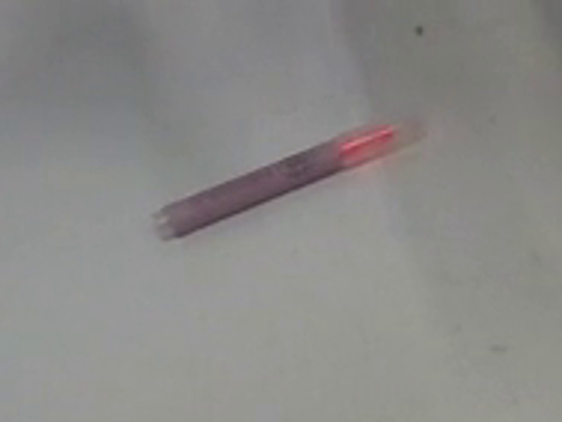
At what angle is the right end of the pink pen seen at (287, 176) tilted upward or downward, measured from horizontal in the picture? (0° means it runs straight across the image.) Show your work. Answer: Ends: right (419, 125); left (156, 227)
Result: Up by 21°
